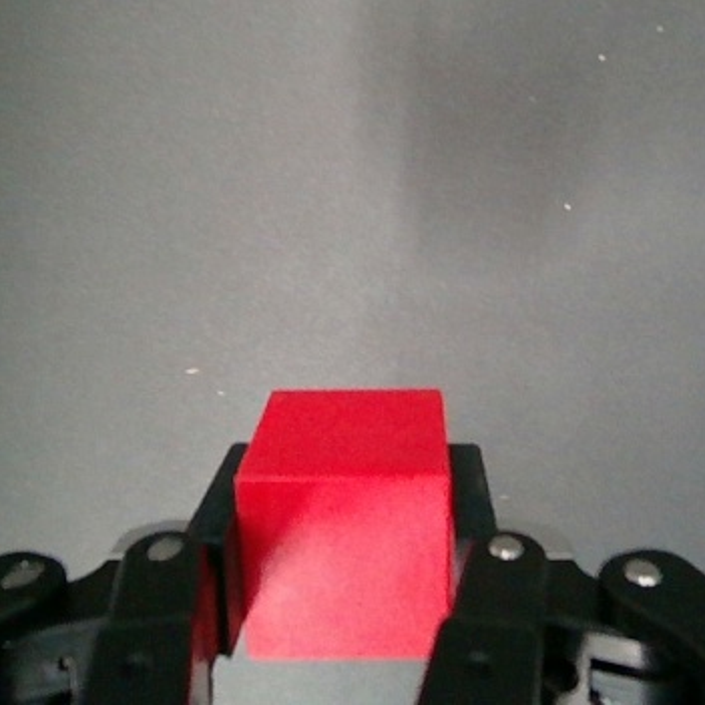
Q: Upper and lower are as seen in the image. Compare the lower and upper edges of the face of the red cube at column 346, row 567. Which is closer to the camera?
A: upper
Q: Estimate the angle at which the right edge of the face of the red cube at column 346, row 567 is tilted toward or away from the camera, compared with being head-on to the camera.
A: 3 deg toward
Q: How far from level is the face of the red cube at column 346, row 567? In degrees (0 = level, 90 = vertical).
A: 6 deg
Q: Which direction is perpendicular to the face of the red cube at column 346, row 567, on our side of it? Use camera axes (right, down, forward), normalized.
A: (-0.04, 0.33, -0.94)
